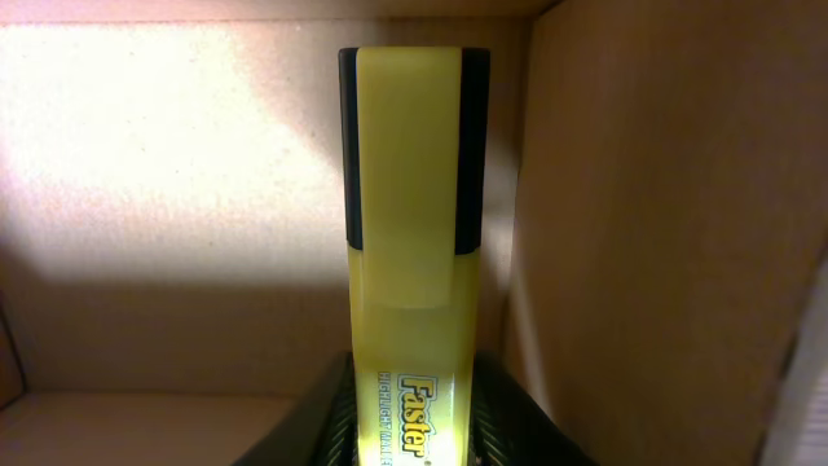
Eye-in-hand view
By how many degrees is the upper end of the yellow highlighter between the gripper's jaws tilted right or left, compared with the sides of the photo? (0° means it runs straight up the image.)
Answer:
1° right
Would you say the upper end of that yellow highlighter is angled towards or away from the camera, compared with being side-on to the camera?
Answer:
towards
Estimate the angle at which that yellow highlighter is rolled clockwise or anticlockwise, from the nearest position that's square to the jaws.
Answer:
0°
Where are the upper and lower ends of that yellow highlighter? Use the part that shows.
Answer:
(415, 47) and (410, 465)
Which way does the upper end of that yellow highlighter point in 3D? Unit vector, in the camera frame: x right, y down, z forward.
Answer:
(0.01, -0.97, -0.25)
